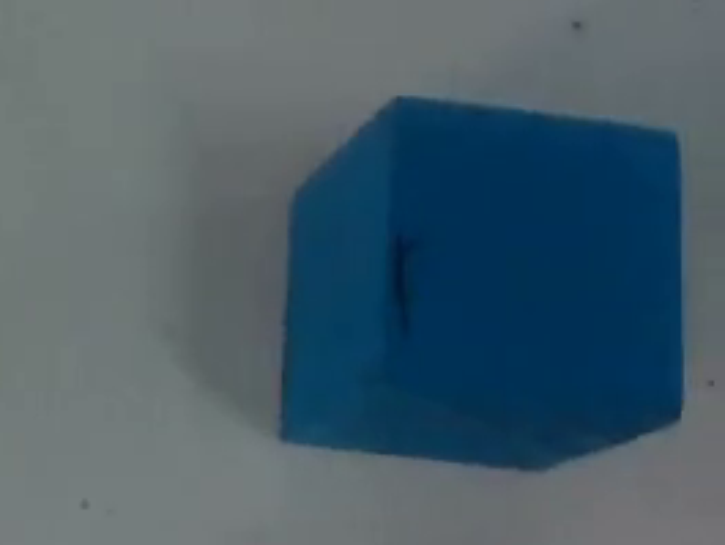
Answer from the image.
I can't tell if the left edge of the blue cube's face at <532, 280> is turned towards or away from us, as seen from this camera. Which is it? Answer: towards
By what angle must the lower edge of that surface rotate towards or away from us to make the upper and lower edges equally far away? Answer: turn it away from us by 19°
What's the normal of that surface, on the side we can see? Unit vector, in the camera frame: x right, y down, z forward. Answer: [0.30, -0.30, -0.90]
